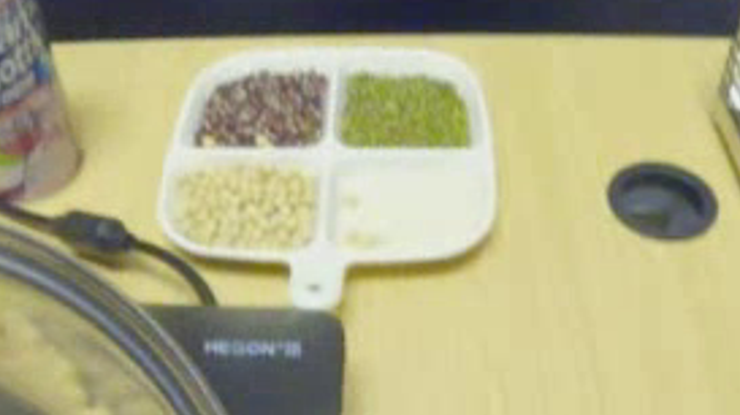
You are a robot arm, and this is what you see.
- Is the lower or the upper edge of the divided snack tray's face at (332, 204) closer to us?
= Lower
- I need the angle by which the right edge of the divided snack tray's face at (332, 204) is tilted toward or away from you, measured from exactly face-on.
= 6° toward
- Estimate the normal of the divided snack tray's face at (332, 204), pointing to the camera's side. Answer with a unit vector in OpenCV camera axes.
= [-0.05, -0.69, -0.73]
